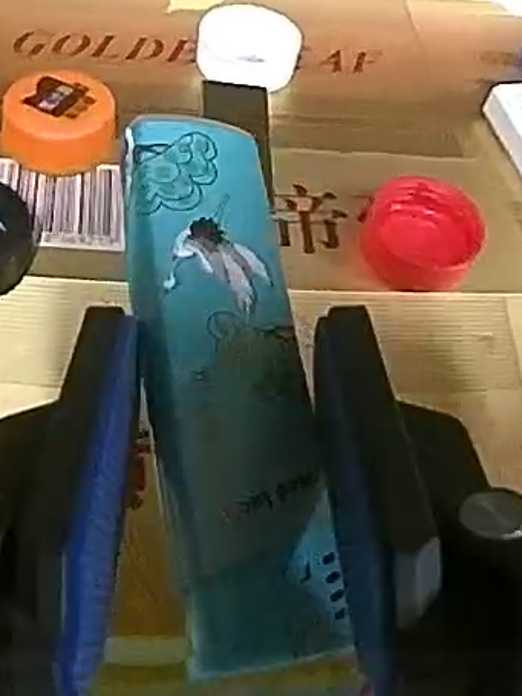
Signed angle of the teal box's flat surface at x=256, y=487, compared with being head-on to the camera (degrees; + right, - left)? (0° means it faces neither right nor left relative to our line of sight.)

16

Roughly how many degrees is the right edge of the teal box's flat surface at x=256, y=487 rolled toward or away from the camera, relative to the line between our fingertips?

13 deg away

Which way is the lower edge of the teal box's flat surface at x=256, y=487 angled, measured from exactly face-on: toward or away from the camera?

Toward

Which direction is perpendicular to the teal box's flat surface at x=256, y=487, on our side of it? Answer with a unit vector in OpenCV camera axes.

[0.27, -0.34, -0.90]

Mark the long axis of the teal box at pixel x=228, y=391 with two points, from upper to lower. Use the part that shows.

x=183, y=110 and x=276, y=669

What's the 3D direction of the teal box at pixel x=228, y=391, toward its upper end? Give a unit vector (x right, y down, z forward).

[-0.17, -0.93, 0.31]

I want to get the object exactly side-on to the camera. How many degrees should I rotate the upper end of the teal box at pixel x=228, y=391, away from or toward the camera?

Turn it 17 deg toward the camera

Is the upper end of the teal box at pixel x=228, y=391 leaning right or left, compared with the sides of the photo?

Left

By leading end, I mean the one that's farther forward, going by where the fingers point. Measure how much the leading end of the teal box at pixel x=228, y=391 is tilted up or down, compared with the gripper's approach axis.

40 deg up

